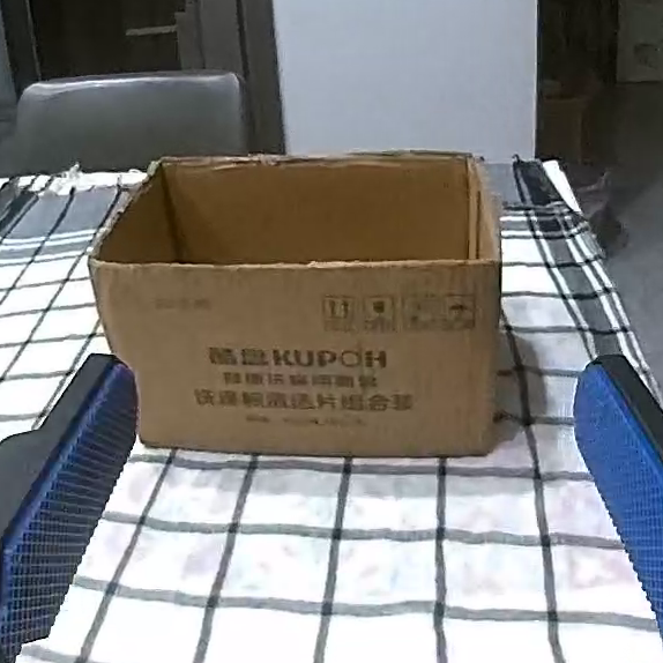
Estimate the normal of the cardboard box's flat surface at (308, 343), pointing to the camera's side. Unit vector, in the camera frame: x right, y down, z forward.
x=-0.10, y=0.62, z=-0.78
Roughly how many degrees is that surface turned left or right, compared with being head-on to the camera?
left by 10 degrees
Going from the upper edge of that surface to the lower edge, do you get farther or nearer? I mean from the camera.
farther
